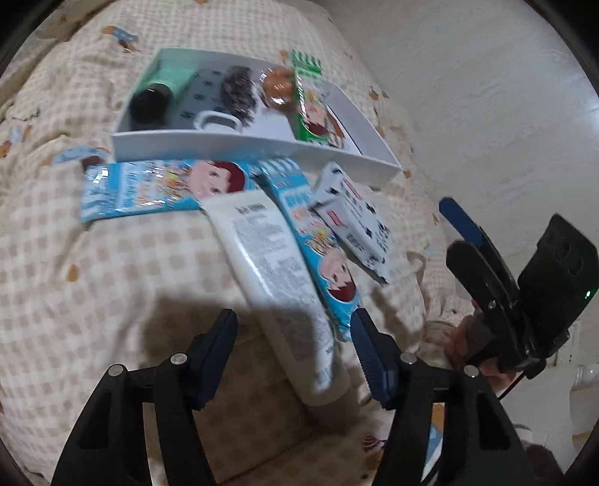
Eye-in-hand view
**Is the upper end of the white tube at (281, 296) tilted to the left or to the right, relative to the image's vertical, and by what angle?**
left by 25°

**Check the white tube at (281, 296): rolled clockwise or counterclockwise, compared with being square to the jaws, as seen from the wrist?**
CCW

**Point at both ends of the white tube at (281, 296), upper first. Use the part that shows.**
(233, 186) and (334, 402)

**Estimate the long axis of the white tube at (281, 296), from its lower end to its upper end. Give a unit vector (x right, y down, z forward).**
[-0.42, -0.89, 0.14]

